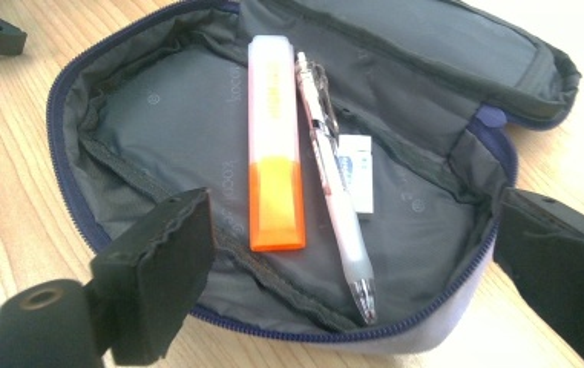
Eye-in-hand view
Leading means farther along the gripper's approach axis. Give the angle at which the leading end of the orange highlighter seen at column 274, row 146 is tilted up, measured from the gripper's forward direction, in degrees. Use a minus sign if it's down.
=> 51
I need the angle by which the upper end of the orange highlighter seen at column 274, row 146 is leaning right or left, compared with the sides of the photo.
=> Left by 2°
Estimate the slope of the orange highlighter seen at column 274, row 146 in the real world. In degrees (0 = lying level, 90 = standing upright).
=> 6°
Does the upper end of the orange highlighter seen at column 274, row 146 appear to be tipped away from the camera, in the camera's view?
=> Yes
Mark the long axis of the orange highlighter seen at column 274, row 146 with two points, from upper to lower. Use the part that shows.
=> column 271, row 36 and column 277, row 250
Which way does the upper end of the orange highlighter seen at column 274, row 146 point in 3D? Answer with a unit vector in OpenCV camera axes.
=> [-0.05, -0.93, 0.36]
